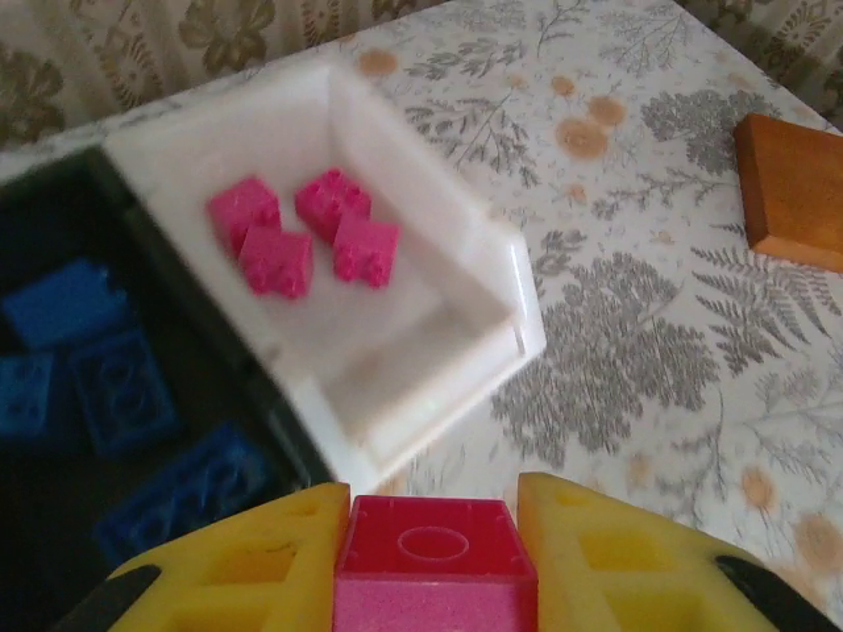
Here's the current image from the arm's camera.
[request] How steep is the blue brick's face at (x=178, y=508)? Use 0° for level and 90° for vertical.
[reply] 2°
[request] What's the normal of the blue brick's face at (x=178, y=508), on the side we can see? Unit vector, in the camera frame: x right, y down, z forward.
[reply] x=0.18, y=-0.43, z=-0.88
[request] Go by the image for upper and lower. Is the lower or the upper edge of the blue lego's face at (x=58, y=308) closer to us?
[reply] lower
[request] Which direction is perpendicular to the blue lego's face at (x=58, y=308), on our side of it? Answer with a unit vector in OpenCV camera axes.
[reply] x=0.14, y=-0.43, z=-0.89
